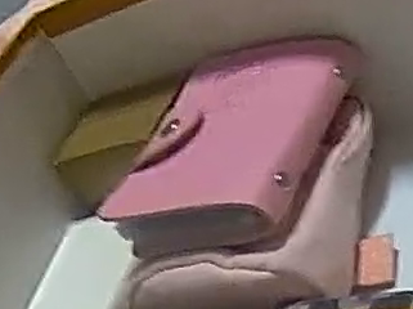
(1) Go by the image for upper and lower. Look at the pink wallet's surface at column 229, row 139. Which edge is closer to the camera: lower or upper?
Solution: lower
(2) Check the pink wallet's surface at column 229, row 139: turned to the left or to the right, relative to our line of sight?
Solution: left
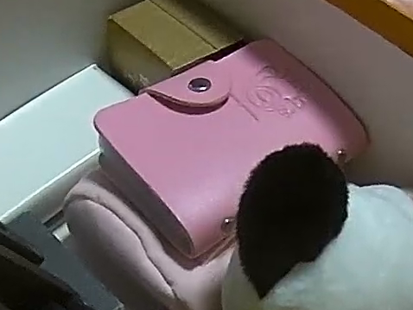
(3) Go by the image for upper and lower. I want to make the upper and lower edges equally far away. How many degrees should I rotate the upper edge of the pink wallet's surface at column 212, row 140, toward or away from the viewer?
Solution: turn it 40 degrees toward the viewer
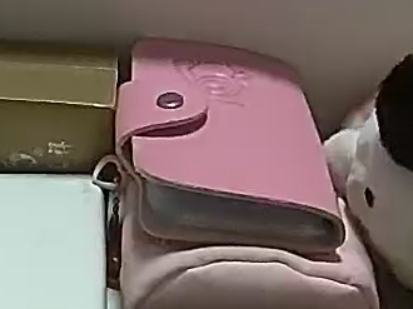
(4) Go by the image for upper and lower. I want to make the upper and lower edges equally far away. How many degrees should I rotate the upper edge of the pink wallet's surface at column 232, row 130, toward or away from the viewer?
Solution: turn it 58 degrees toward the viewer
